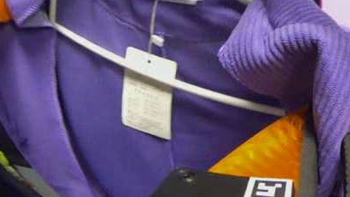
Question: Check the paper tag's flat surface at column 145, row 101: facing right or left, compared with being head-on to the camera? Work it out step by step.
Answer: Normal (right, down, forward): [-0.38, 0.36, -0.85]
Result: left

